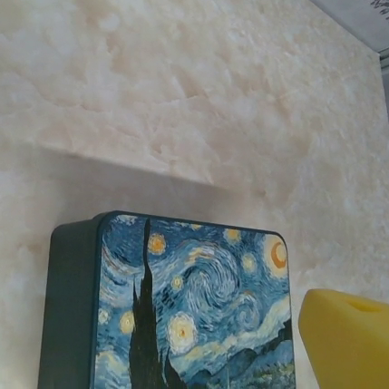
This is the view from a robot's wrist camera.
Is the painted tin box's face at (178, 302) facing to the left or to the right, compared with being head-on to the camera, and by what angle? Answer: 42° to the right
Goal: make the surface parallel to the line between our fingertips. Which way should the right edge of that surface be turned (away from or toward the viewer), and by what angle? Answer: Turn it 33° toward the viewer
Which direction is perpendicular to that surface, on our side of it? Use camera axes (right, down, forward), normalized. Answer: (0.70, -0.14, -0.70)
